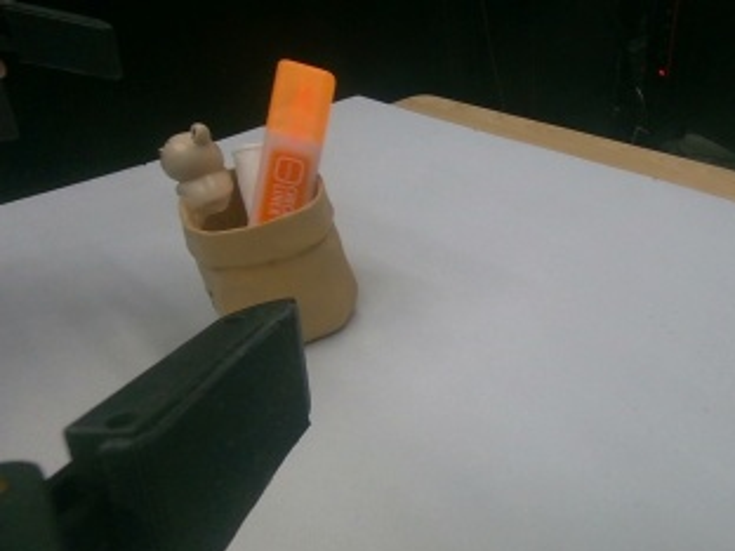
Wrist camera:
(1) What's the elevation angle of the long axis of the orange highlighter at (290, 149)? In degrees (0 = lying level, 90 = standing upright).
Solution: 50 degrees
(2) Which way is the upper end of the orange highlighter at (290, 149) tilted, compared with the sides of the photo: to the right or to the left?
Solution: right
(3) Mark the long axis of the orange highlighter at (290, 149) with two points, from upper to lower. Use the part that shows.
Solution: (310, 65) and (271, 229)
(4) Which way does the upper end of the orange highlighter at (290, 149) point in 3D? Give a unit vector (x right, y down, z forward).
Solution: [0.22, -0.98, -0.02]
